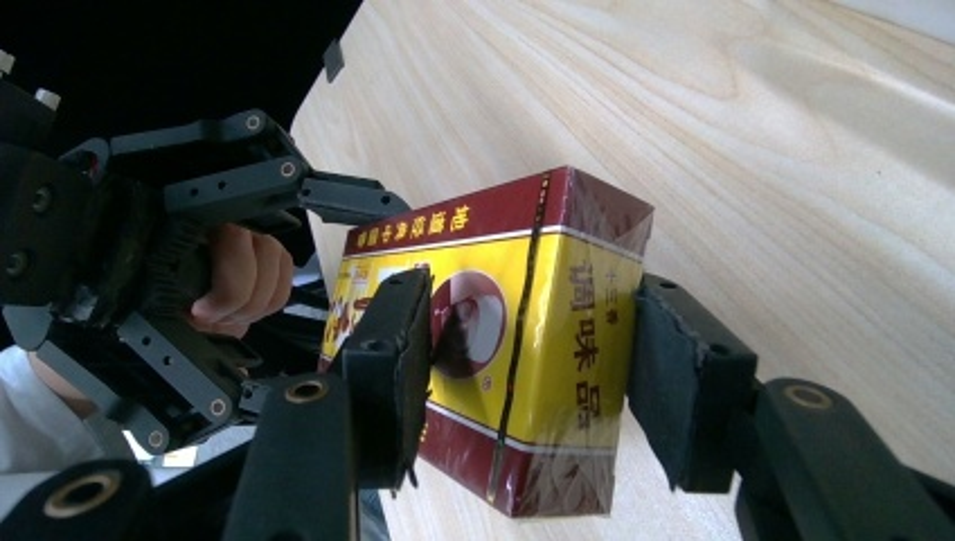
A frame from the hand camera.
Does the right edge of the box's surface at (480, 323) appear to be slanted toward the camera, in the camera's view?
Yep.

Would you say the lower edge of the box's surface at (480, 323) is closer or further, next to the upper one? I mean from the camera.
Closer.

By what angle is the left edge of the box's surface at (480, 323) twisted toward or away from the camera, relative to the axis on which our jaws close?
Away by 52 degrees.

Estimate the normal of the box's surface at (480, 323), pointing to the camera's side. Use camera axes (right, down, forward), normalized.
x=-0.78, y=-0.23, z=-0.58

